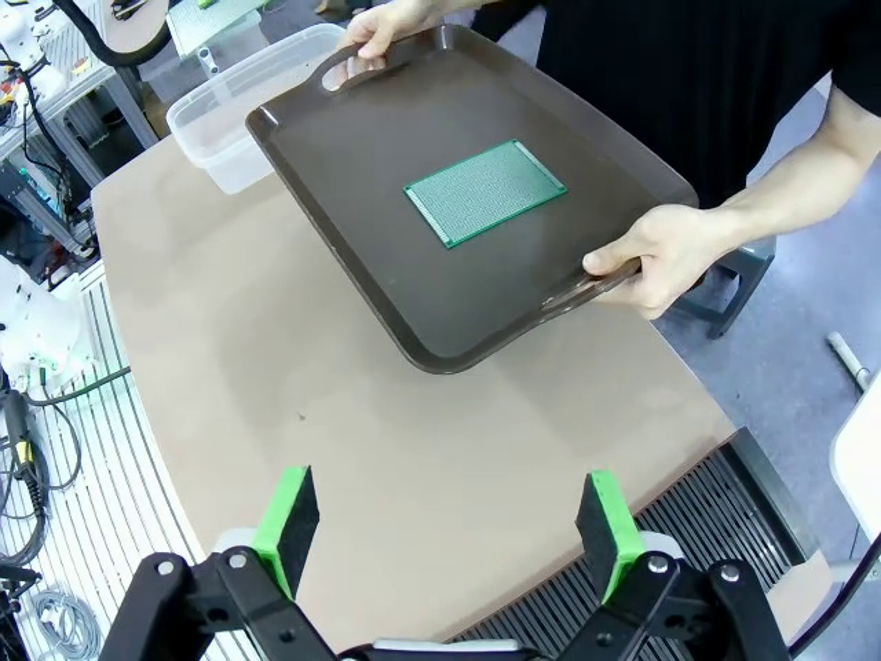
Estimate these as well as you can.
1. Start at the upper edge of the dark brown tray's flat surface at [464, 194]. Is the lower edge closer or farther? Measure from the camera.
closer
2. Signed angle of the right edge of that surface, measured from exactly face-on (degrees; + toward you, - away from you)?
1
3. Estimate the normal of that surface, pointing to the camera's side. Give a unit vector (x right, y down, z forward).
(-0.05, -0.42, -0.91)
